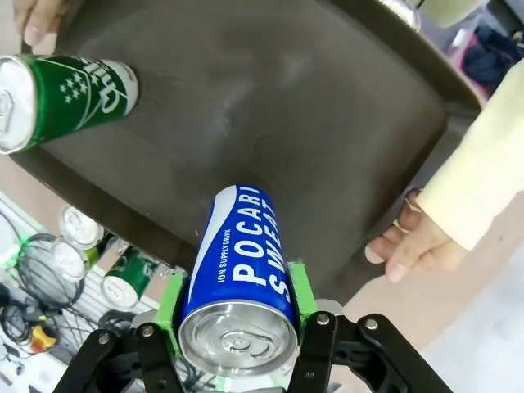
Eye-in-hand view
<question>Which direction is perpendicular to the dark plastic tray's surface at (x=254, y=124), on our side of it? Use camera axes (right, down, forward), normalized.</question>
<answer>x=0.00, y=0.37, z=-0.93</answer>
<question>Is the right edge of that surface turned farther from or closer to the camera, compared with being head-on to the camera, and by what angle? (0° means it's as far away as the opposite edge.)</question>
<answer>closer by 2 degrees</answer>
